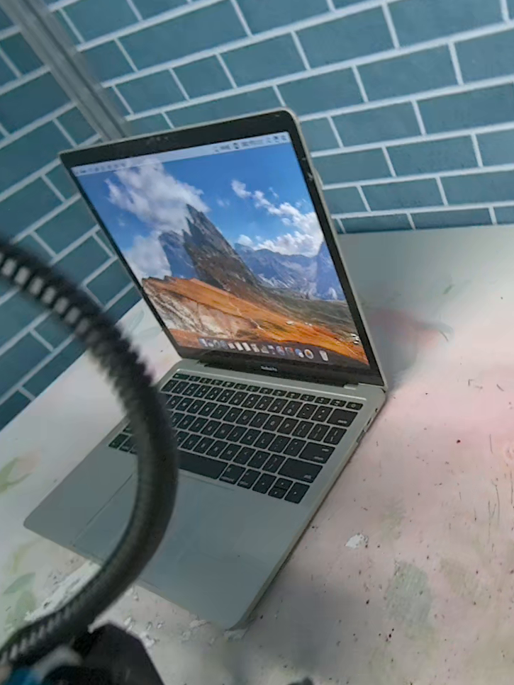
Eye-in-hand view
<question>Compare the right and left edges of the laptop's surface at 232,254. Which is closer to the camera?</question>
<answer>right</answer>
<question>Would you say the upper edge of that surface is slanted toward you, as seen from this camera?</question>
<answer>yes</answer>
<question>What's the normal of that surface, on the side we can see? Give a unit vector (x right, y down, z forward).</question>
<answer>[-0.66, 0.55, -0.51]</answer>
